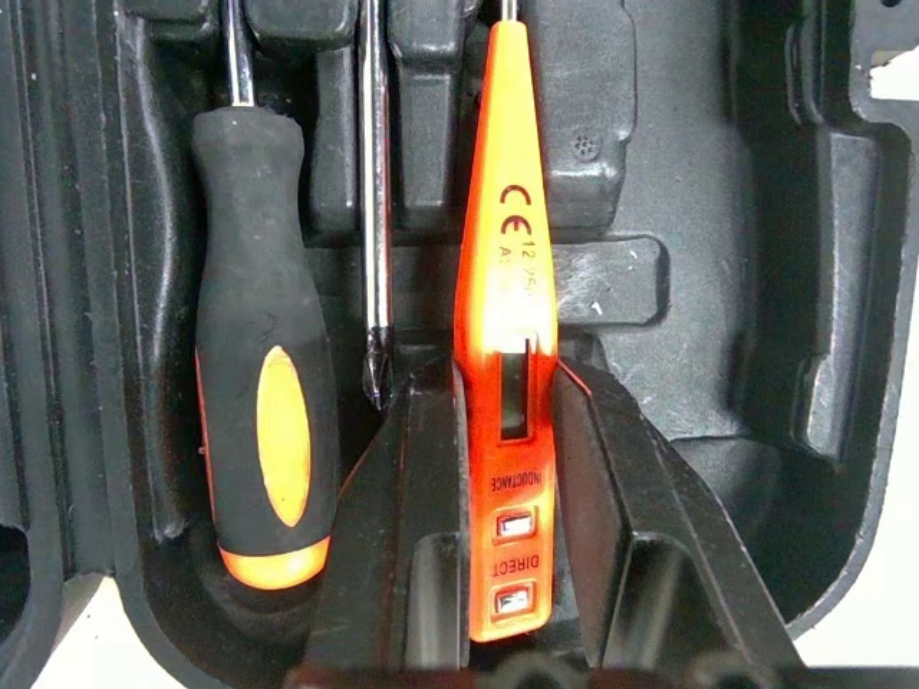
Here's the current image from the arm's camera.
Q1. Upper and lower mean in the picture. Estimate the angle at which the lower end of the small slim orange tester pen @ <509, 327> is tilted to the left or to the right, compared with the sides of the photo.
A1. 0 degrees

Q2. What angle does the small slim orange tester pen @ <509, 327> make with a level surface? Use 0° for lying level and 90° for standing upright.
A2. 3 degrees

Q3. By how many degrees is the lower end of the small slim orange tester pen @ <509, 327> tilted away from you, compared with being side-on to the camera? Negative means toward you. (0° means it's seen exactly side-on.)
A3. 1

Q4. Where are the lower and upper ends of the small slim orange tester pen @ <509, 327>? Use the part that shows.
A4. <511, 643> and <507, 0>

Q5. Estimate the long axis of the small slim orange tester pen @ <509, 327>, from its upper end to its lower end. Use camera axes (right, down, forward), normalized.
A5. (0.01, 1.00, 0.04)

